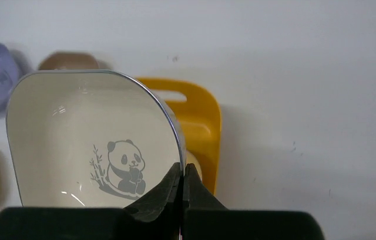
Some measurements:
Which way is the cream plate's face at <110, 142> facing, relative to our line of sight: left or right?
left
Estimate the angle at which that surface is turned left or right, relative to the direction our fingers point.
18 degrees left
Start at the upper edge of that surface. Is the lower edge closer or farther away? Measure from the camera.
farther away
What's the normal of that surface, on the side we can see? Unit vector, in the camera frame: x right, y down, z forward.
(-0.28, 0.14, -0.95)
